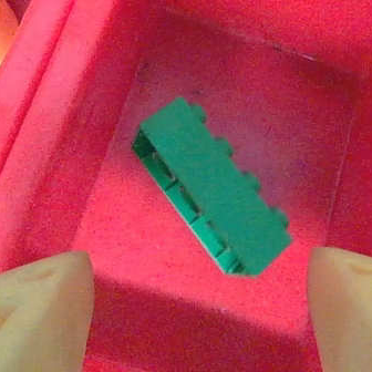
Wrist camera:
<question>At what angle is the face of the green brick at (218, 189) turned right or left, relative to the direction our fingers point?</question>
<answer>6° right</answer>
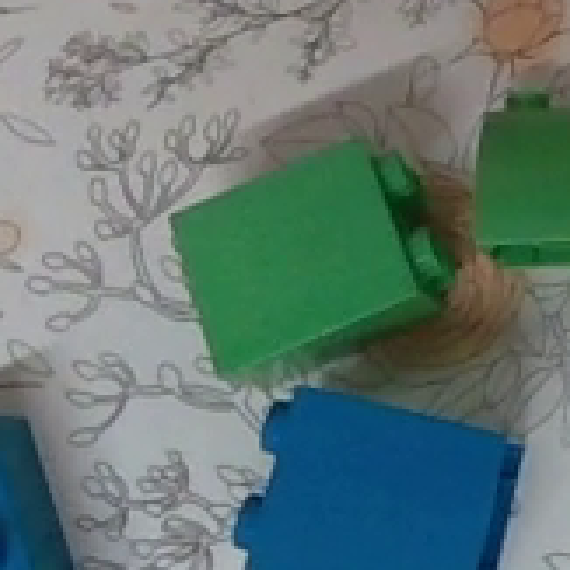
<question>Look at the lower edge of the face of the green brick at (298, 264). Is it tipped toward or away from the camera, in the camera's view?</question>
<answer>toward the camera</answer>
